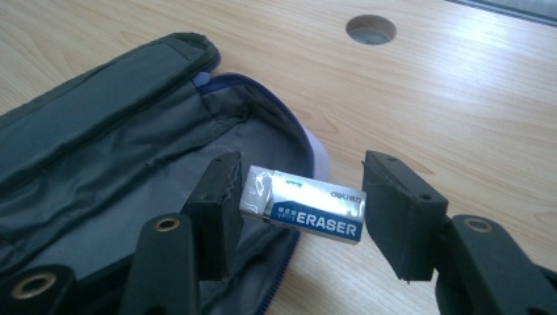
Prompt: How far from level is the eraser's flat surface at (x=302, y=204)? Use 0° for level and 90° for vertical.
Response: 9 deg

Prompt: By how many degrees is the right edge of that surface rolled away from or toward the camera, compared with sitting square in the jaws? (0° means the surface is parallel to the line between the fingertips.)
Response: 6 deg toward the camera

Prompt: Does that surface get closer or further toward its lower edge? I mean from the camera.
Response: closer

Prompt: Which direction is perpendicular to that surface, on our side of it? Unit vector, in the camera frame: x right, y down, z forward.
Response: [-0.09, -0.39, -0.92]

